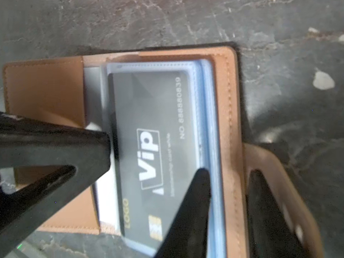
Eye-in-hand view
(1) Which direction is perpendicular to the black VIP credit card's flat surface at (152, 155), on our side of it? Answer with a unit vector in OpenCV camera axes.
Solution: x=-0.61, y=0.31, z=-0.73
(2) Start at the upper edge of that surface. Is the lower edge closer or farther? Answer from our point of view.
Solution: farther
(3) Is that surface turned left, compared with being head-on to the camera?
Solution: yes
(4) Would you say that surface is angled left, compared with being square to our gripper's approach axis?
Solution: yes
